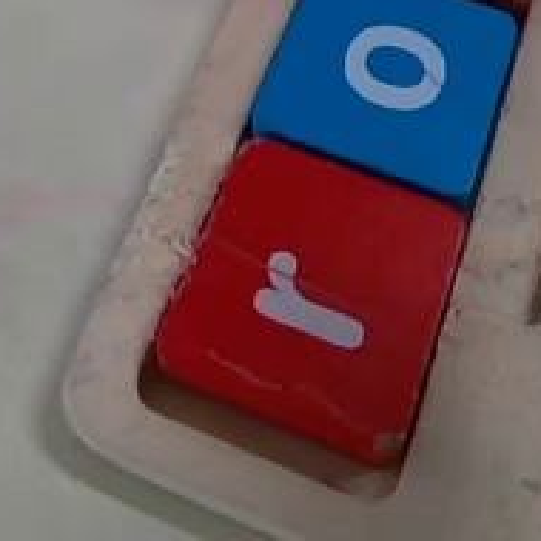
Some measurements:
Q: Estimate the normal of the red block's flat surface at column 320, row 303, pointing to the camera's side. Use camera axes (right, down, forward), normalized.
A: (0.01, -0.34, -0.94)
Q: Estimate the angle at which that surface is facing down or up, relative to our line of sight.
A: 18° up
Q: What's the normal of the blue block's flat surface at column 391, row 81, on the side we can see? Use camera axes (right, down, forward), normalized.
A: (0.00, -0.35, -0.94)
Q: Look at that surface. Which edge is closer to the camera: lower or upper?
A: the lower edge
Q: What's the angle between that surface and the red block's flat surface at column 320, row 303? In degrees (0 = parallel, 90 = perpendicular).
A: 1°
